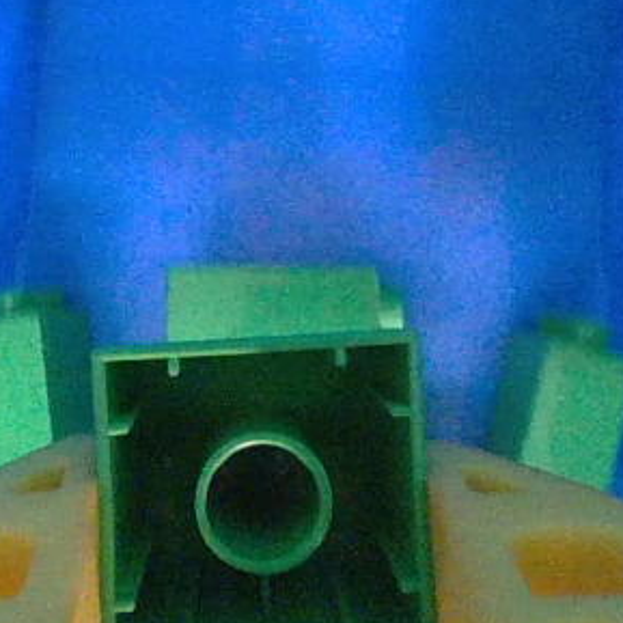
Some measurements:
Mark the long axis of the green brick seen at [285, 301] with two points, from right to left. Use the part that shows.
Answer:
[402, 295] and [168, 307]
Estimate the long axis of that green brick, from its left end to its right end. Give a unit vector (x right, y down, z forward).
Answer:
[1.00, -0.06, 0.08]
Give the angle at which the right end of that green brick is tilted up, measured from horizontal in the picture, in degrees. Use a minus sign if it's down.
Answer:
3
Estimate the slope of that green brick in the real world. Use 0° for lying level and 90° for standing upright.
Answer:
6 degrees
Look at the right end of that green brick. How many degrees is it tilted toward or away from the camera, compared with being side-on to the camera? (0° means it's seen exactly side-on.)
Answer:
3 degrees away
